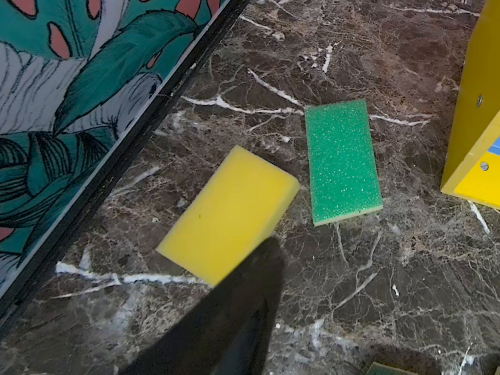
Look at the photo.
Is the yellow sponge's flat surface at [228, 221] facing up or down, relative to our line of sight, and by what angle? Up by 12 degrees
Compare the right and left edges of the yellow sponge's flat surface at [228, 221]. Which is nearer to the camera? Right
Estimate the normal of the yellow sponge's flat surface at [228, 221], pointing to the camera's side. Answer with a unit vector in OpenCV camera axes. (-0.24, -0.27, -0.93)
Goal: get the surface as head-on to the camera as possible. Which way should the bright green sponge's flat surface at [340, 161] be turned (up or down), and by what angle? Turn it down by 18 degrees
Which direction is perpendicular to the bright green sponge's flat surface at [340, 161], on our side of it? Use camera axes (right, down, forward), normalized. (-0.22, -0.27, -0.94)
